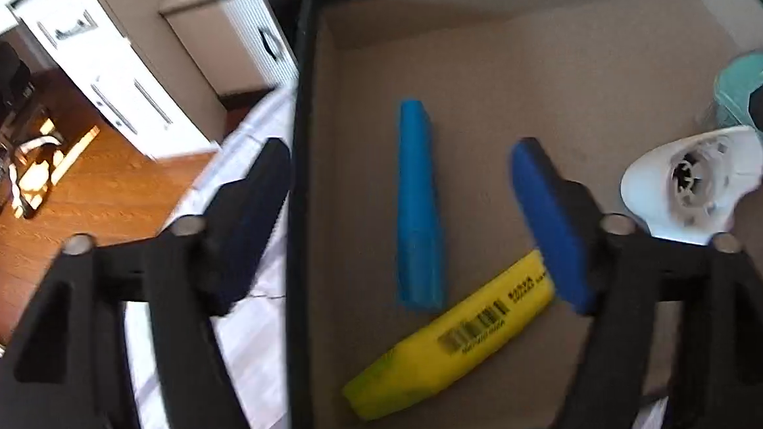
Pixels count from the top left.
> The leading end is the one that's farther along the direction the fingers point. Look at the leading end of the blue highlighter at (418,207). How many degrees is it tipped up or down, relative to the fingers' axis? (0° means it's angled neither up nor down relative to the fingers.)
26° up
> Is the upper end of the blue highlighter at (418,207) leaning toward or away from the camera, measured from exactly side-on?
away
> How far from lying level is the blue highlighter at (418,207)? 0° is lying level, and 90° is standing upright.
2°
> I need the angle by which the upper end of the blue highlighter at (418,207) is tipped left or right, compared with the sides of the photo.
3° left
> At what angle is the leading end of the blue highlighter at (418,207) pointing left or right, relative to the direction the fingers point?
1° left
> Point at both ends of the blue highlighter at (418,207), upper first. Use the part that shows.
(412,99) and (424,314)
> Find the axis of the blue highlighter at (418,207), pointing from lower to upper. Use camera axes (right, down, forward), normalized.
x=0.00, y=-0.91, z=0.41
